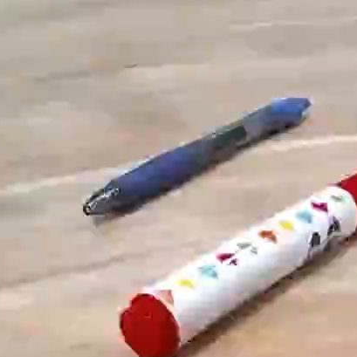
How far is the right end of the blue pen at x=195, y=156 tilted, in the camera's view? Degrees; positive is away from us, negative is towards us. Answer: 49
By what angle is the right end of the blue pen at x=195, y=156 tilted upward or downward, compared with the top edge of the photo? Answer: up by 27 deg
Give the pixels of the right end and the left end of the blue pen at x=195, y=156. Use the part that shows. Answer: x=308, y=100 and x=85, y=214
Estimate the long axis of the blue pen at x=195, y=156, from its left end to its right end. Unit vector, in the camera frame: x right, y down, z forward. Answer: (0.61, -0.32, 0.72)
